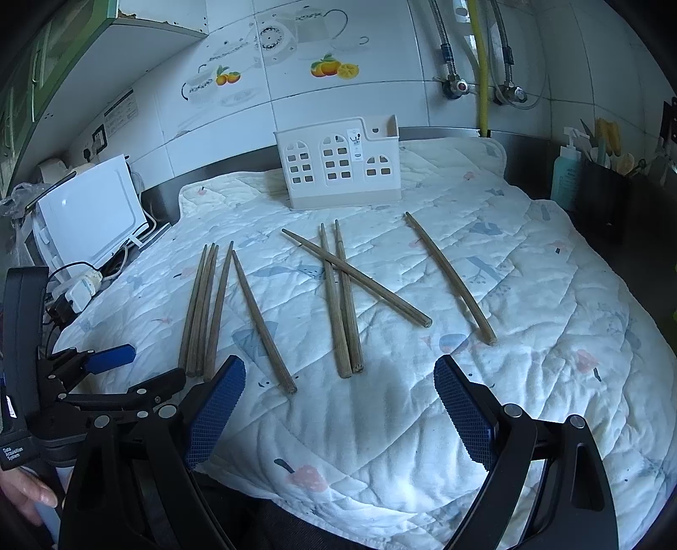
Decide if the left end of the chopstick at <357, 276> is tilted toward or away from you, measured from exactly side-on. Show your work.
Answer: Ends: left <282, 228>; right <431, 324>
Axis, right to left (right, down, forward): [-0.56, -0.39, 0.73]
Result: Away
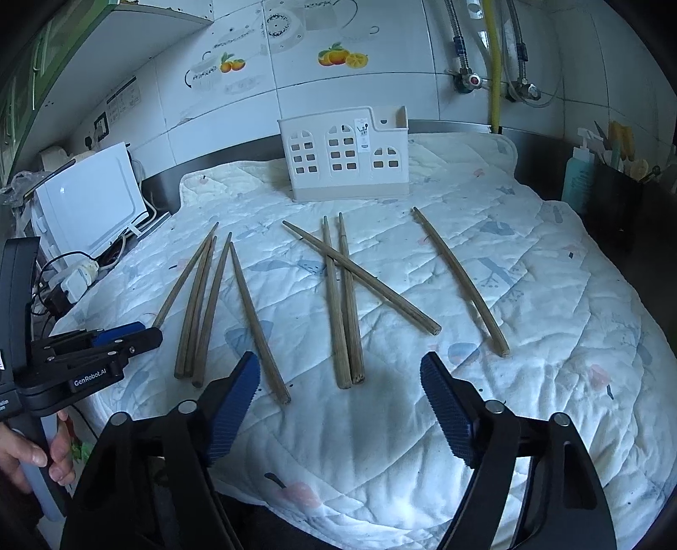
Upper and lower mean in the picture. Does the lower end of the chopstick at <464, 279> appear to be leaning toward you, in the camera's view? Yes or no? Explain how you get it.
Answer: Ends: lower <508, 355>; upper <413, 207>
Axis, upper to lower (right, down, forward): [0.02, 0.57, -0.82]
Result: Yes
